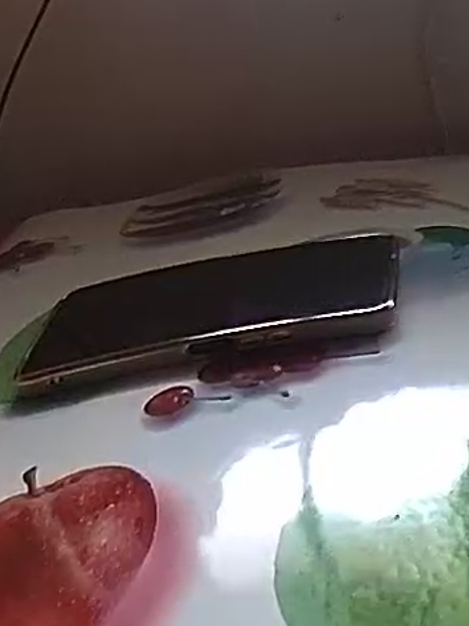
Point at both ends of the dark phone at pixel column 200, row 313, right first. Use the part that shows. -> column 402, row 279 and column 5, row 366
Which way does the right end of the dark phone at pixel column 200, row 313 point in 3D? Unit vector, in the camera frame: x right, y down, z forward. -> [0.97, -0.14, -0.20]
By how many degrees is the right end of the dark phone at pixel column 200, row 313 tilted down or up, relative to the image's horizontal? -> 12 deg up
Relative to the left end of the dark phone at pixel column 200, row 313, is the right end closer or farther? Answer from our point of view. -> closer
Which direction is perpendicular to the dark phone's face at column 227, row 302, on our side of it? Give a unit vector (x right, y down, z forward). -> [-0.22, -0.85, -0.48]
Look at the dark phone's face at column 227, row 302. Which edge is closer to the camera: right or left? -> the right edge
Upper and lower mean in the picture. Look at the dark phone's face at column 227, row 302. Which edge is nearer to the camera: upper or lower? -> the lower edge
